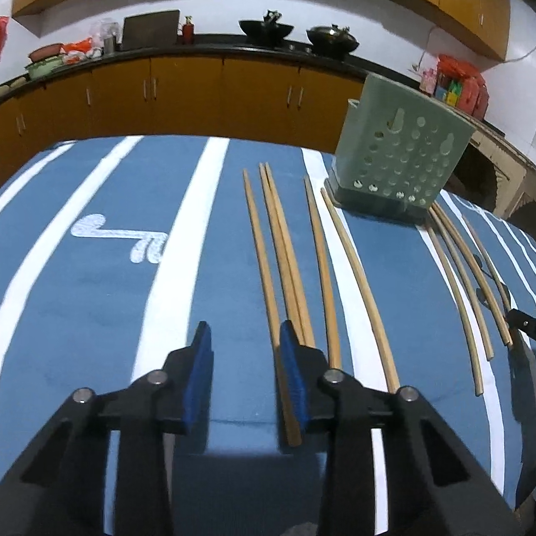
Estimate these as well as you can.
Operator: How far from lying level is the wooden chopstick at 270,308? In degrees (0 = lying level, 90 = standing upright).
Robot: 0°
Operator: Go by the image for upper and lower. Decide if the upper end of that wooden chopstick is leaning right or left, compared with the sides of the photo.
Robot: left
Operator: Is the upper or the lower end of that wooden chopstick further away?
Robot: upper
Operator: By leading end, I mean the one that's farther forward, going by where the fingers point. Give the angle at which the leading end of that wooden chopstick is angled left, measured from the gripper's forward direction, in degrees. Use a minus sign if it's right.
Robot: 7
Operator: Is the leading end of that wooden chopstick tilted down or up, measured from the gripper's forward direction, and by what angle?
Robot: 35° up
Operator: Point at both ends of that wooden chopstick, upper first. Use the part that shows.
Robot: 245,169 and 292,447
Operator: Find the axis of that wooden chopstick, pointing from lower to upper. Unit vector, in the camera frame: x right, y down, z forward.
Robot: (-0.15, -0.77, 0.62)
